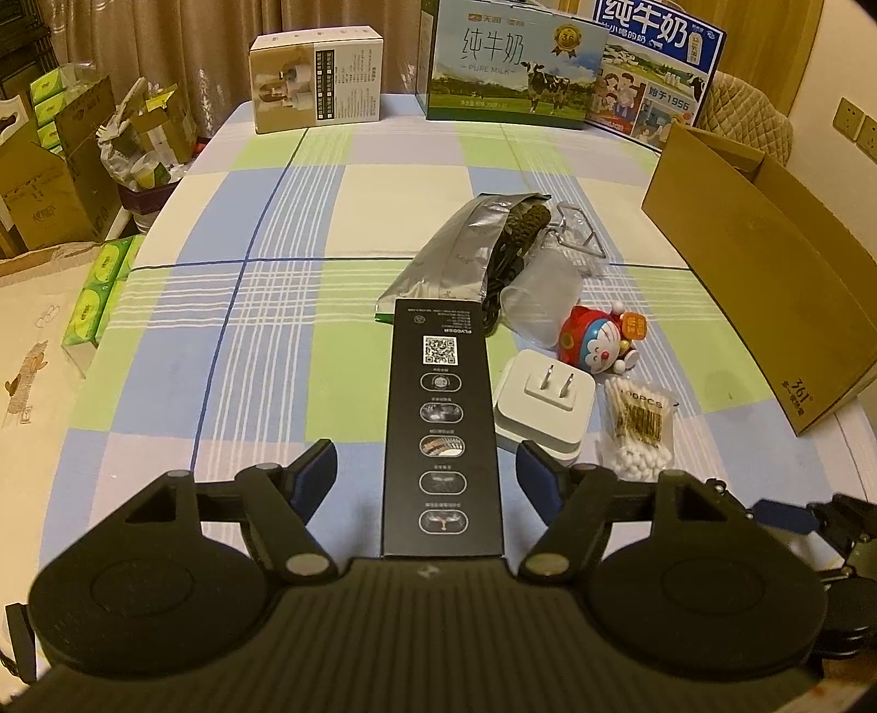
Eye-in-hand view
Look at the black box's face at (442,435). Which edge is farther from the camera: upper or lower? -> The upper edge
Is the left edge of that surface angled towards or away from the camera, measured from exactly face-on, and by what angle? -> Towards the camera by 7 degrees
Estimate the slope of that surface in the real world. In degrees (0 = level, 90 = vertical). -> 0 degrees
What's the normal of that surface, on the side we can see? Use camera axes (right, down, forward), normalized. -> (0.10, -0.60, -0.80)
